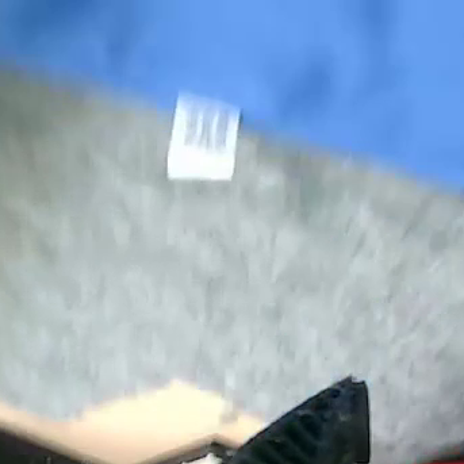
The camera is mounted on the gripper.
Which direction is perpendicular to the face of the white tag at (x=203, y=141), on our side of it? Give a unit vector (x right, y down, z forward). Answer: (-0.36, 0.48, -0.80)
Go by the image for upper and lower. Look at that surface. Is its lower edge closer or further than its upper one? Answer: Further
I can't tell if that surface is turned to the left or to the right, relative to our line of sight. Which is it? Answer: Left
